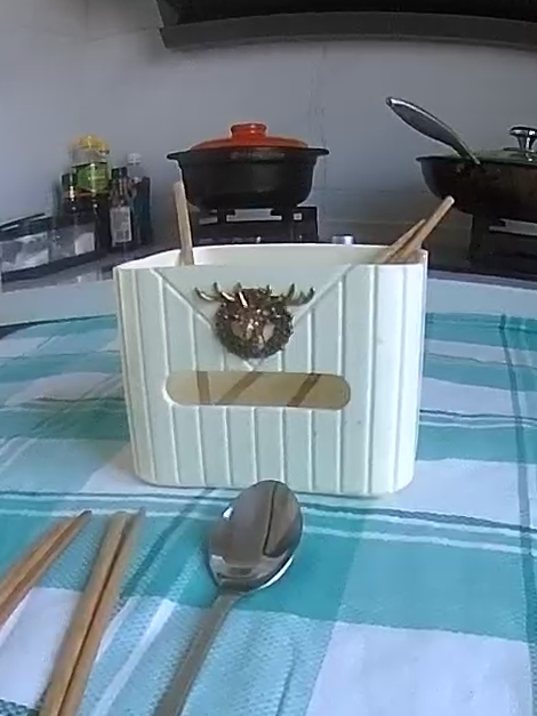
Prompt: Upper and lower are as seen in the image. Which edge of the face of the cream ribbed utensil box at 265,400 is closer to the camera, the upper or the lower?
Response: Upper.

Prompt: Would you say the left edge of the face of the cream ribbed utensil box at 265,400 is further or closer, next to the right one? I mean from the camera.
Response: Further.

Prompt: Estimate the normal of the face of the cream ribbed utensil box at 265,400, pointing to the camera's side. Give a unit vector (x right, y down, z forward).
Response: [-0.23, 0.25, -0.94]

